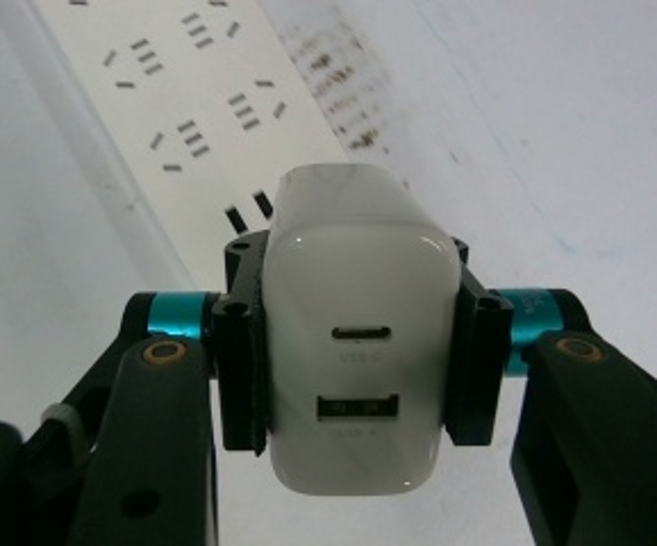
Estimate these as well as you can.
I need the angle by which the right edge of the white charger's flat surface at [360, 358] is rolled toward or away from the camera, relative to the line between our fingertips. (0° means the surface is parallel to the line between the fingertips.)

0°

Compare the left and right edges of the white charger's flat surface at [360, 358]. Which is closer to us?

the left edge

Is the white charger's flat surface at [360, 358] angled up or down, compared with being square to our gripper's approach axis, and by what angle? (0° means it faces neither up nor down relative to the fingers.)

0°

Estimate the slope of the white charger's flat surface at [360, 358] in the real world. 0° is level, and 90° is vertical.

21°

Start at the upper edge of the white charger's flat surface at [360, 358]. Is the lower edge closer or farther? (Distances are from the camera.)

farther

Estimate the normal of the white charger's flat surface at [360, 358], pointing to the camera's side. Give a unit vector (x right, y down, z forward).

[0.07, 0.31, -0.95]

